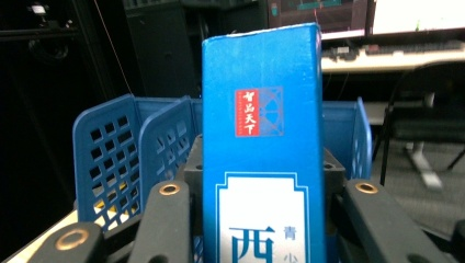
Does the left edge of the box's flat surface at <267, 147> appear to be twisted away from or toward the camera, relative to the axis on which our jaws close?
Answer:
Away
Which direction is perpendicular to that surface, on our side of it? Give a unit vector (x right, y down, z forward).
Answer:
(-0.23, -0.03, -0.97)
